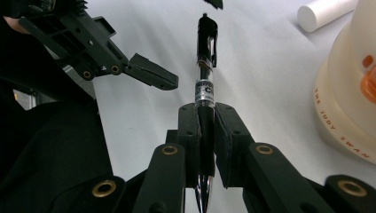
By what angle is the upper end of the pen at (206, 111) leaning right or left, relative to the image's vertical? 0°
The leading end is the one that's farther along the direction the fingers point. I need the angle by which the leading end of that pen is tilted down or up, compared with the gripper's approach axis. Up by 44°
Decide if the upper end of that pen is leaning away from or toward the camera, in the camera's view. Away
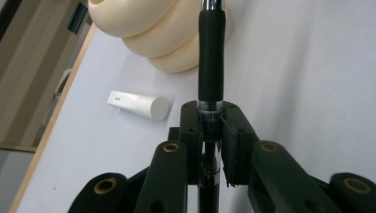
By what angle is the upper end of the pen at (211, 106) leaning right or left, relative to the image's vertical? 0°
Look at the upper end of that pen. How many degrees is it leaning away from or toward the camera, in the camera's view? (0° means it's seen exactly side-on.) Toward by 12°
